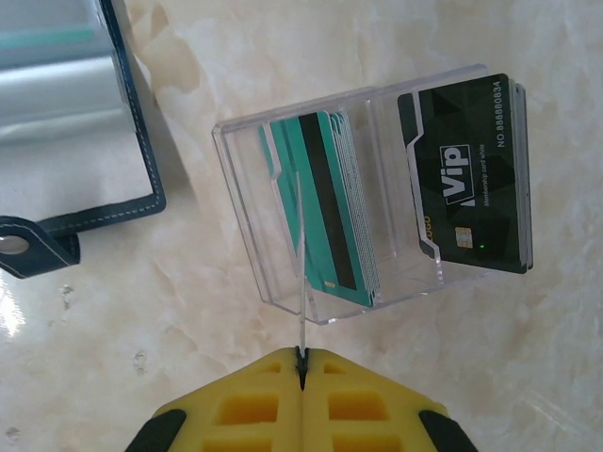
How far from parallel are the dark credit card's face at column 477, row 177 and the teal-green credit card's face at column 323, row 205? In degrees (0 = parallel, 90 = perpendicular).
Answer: 2°
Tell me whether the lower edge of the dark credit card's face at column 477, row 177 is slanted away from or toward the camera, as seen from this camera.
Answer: away from the camera
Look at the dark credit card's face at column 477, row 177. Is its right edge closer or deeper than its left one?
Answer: closer
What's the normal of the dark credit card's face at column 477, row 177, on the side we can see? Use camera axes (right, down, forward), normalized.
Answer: (-0.72, 0.38, -0.58)
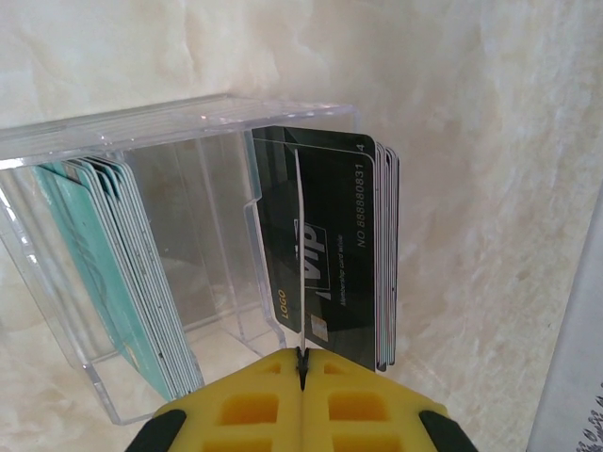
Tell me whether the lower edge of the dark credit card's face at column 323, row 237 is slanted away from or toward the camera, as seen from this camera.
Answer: away from the camera
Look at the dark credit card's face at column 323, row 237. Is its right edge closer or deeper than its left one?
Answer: closer
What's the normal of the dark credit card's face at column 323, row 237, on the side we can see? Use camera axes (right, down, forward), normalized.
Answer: (-0.64, 0.40, -0.66)
